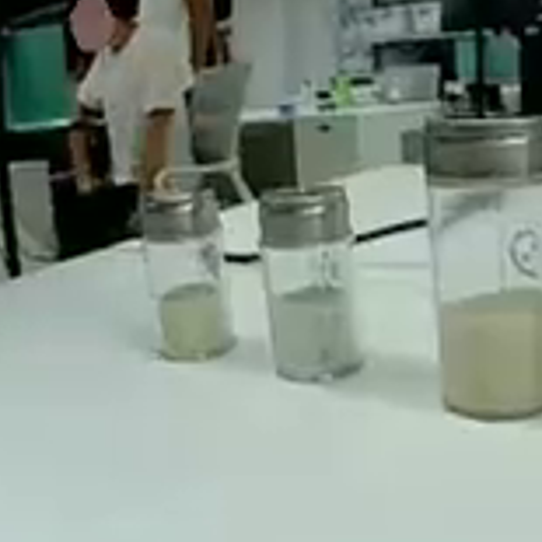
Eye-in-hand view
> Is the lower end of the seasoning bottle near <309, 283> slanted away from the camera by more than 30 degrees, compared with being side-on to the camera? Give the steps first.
Ends: lower <319, 377>; upper <302, 188>
Axis, upper to lower (right, down, forward): [0.09, 0.97, 0.21]
Result: No.
